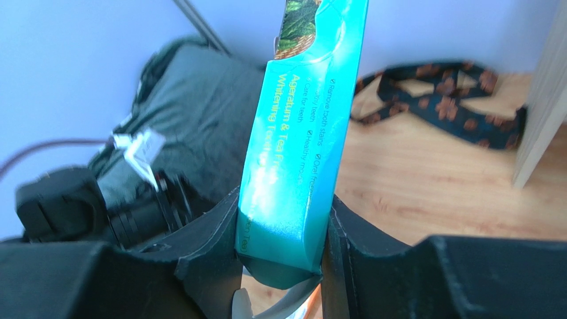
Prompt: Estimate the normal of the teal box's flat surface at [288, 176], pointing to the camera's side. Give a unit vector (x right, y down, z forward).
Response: (-0.19, -0.18, -0.96)

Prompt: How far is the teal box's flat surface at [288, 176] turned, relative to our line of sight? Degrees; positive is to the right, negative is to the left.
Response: -10

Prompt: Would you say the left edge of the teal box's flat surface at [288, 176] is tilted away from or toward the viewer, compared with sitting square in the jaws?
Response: away from the viewer

